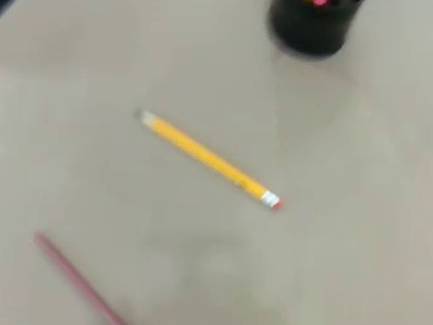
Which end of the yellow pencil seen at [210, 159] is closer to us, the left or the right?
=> Right
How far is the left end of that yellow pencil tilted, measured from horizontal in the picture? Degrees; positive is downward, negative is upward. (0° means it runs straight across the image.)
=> -33
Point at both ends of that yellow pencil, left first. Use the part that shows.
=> [138, 113] and [281, 206]
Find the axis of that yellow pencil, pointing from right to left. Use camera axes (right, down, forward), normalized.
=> (-0.83, -0.54, 0.16)
